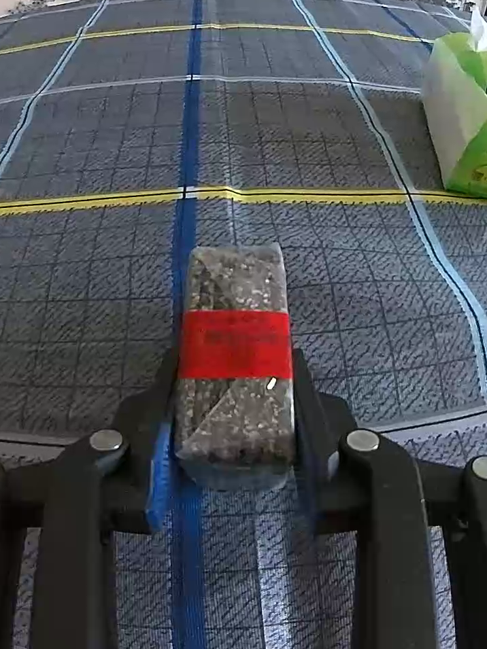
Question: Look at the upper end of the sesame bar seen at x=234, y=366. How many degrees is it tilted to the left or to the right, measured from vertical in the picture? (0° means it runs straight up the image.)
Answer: right by 2°

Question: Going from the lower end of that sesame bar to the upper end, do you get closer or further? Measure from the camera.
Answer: further

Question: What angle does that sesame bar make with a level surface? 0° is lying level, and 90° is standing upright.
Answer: 1°

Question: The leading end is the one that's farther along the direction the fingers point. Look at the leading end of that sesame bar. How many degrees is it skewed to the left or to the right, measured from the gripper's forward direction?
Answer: right by 2°

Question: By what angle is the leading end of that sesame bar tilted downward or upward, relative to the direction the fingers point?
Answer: up by 36°

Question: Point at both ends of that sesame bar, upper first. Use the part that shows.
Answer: x=238, y=243 and x=229, y=488

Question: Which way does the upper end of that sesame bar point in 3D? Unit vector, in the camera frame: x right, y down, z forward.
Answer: x=0.02, y=-0.88, z=0.48

